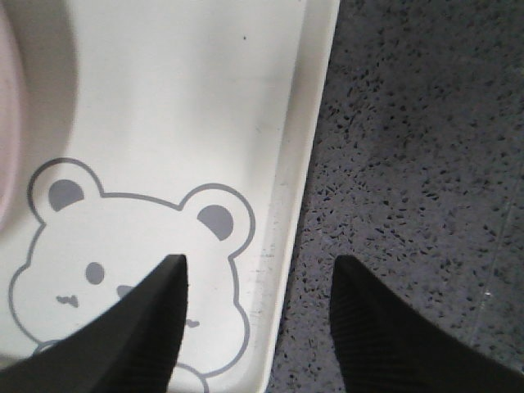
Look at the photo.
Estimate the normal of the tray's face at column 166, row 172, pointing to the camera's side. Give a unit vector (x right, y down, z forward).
(-0.07, 0.14, -0.99)
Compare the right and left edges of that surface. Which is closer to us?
Right
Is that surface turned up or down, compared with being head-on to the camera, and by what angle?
Down by 5°
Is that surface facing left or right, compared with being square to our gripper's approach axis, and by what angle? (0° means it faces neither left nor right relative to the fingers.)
Left by 5°
